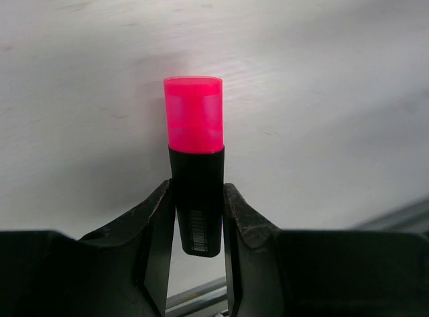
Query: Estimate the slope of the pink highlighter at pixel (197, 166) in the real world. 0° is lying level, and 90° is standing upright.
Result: 3 deg
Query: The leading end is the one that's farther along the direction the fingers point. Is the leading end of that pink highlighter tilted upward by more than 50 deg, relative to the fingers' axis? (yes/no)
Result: Yes
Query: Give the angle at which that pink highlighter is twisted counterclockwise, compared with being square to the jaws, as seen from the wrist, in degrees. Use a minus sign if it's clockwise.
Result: 2
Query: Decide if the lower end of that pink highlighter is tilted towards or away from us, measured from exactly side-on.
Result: Away
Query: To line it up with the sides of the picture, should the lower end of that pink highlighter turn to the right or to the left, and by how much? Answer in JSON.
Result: {"turn": "left", "degrees": 4}
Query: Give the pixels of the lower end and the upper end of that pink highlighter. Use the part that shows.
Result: (203, 257) and (192, 76)
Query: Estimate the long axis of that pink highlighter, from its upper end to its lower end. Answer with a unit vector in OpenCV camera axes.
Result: x=0.02, y=0.87, z=0.50
